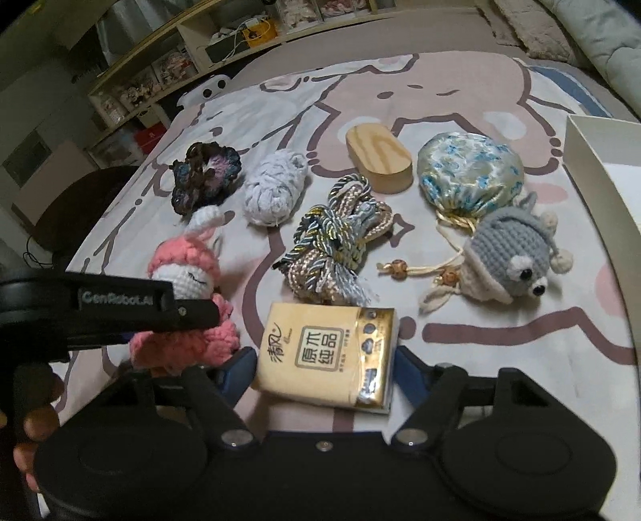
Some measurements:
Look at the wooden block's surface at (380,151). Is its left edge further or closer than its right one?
further

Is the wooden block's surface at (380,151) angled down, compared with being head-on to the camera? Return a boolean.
false

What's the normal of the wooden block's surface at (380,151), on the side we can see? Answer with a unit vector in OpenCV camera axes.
[-0.25, -0.55, -0.80]

